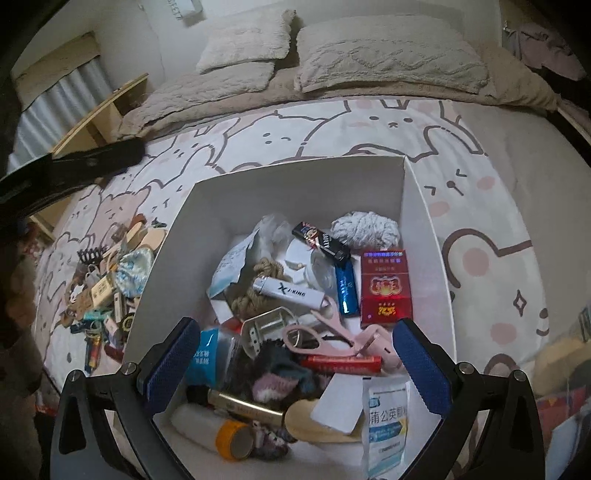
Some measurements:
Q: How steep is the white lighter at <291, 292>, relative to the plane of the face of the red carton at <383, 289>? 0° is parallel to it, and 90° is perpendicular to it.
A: 7 deg.
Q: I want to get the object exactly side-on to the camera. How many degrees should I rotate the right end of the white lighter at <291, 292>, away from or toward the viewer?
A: Turn it away from the viewer by 15 deg.
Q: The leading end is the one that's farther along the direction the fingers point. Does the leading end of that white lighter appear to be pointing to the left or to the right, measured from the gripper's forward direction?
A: Left.
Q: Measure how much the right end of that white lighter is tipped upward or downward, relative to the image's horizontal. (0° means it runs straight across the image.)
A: Down by 16 deg.
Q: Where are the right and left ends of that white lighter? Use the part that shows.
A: <328, 303> and <253, 281>
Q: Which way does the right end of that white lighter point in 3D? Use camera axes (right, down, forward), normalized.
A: x=0.93, y=0.21, z=-0.29
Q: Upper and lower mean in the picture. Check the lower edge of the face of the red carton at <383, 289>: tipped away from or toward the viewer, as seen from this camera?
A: Toward.
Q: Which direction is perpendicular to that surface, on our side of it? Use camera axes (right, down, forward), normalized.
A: x=-0.24, y=-0.59, z=-0.77
